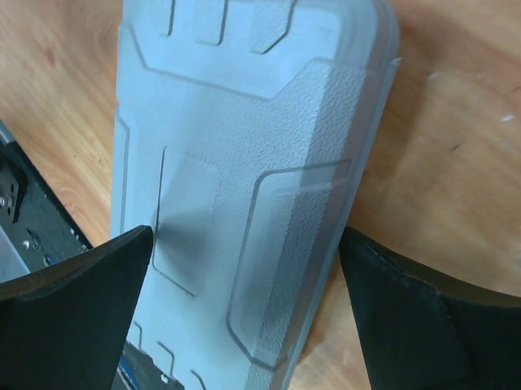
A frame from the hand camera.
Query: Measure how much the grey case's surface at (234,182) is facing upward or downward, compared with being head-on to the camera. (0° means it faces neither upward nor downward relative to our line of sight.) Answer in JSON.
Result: {"direction": "down", "degrees": 11}
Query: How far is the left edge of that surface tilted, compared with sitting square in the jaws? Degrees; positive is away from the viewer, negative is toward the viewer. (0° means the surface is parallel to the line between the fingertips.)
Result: 32
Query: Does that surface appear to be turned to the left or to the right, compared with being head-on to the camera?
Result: Left
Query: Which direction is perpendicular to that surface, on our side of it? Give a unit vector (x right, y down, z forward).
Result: [-0.52, 0.19, -0.83]
